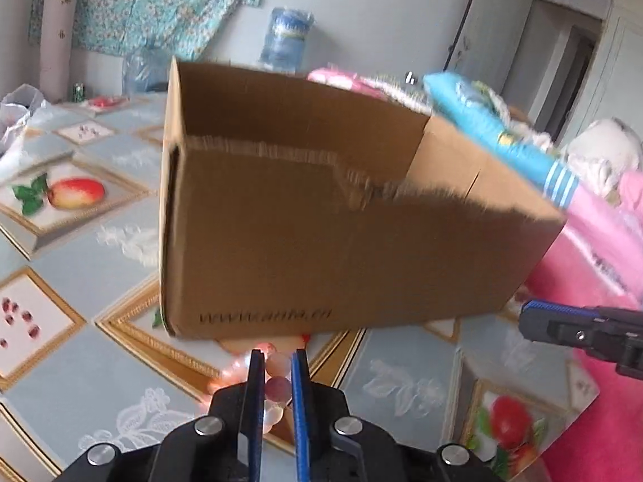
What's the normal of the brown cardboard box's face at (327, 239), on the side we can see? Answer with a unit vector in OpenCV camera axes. x=0.32, y=0.64, z=-0.70
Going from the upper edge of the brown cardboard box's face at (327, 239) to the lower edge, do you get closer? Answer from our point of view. no
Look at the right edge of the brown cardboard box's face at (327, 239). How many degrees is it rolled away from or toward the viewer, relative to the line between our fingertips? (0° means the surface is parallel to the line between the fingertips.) away by 13 deg
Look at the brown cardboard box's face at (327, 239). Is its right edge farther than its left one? yes
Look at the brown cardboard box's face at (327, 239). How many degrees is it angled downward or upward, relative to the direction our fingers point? down by 32 deg
